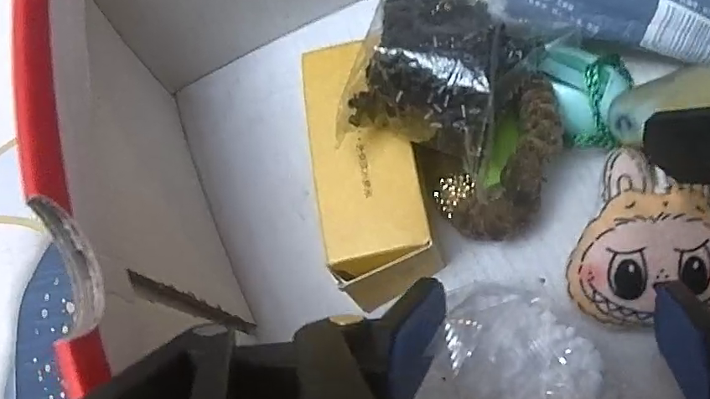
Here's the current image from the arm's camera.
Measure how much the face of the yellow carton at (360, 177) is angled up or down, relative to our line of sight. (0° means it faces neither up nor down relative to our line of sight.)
up by 20°

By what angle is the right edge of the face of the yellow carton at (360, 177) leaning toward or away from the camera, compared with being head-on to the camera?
toward the camera by 14°

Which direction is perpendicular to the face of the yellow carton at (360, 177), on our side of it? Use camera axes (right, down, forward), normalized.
(-0.23, -0.30, -0.92)

